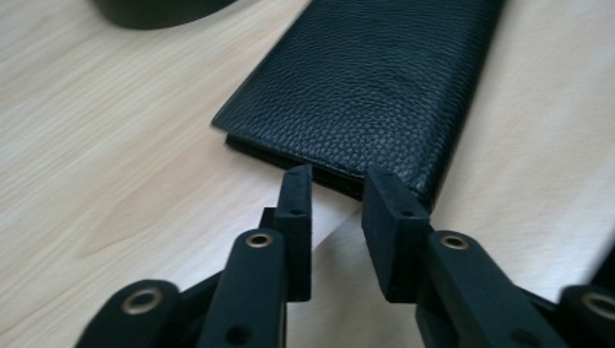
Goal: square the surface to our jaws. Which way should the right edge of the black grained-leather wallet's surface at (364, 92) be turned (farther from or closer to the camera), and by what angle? turn it farther from the camera by 8°
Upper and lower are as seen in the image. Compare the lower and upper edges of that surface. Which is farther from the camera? upper
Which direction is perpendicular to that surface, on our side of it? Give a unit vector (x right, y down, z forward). [-0.15, -0.50, -0.85]
